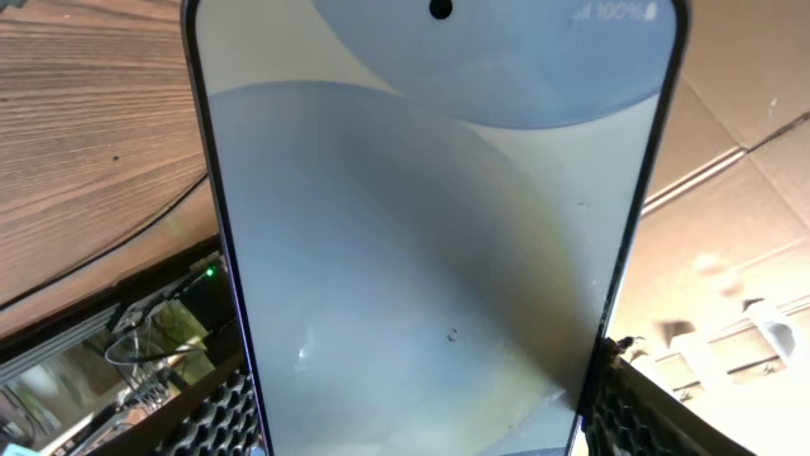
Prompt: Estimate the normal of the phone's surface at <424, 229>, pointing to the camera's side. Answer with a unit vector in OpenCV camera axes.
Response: (0.00, 0.41, -0.91)

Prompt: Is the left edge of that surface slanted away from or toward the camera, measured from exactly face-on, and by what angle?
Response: Toward the camera by 3 deg

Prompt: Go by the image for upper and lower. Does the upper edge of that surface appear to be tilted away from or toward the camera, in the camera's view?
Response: Toward the camera

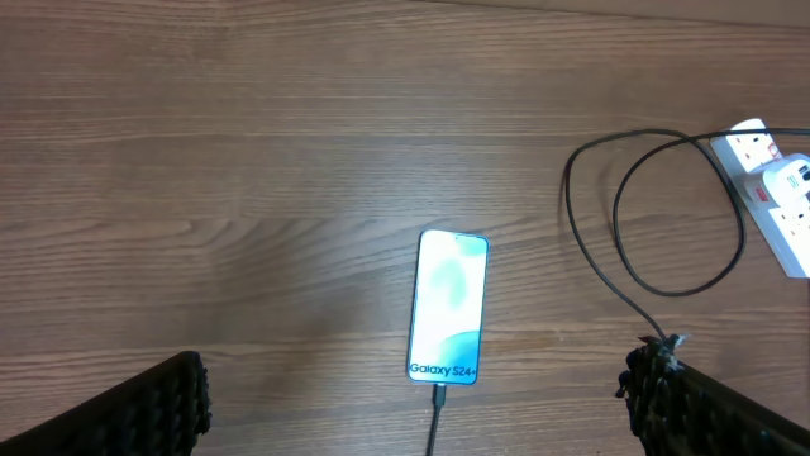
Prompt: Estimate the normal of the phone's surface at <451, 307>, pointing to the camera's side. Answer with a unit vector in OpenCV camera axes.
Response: (0.14, -0.10, -0.98)

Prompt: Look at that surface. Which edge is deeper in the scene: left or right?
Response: The right edge

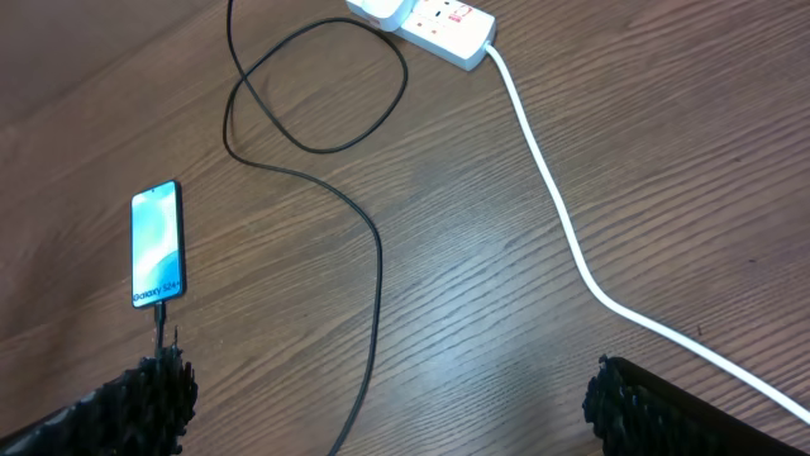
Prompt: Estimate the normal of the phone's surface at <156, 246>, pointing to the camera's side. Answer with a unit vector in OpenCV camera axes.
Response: (-0.27, -0.26, -0.93)

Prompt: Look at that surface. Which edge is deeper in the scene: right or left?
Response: The left edge

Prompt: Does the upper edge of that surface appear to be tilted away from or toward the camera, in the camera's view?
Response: Away from the camera

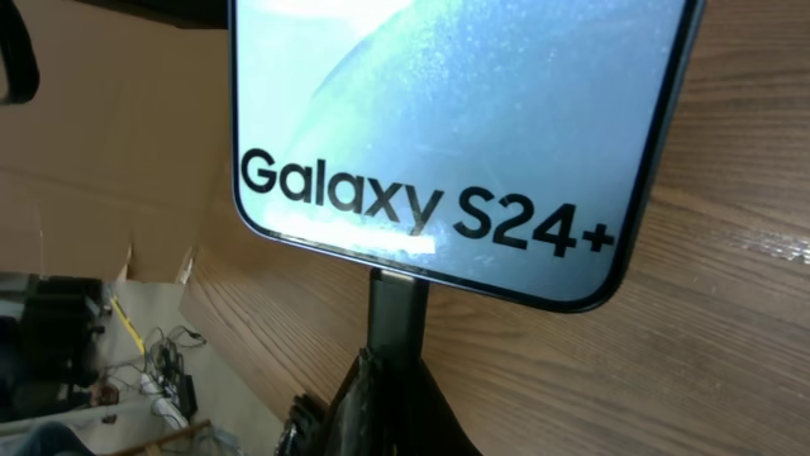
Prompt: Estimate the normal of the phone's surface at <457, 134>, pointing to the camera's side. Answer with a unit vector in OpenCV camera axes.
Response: (-0.25, 0.24, -0.94)

